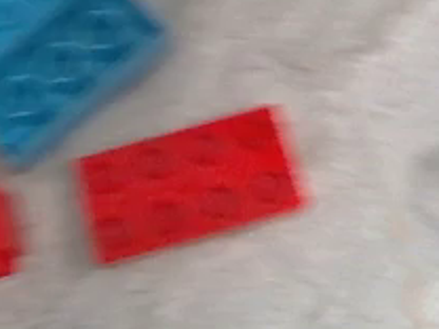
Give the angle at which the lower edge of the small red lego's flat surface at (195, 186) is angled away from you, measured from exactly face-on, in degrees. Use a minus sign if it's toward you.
-5
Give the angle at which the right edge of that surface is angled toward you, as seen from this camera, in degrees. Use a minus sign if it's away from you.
2
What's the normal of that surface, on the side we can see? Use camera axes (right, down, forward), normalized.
[-0.01, -0.11, -0.99]
